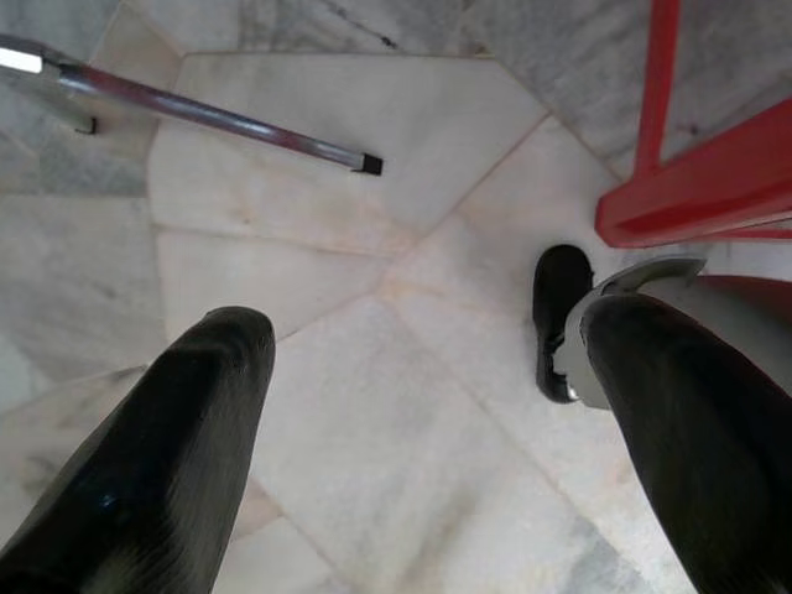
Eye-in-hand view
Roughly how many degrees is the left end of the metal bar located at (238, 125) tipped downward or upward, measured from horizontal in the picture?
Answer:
17 degrees upward.
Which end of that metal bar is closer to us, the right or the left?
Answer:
The left end.
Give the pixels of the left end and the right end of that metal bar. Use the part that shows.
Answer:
(59, 71) and (382, 168)
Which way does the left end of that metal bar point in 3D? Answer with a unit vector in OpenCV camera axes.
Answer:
x=-0.62, y=0.01, z=-0.78
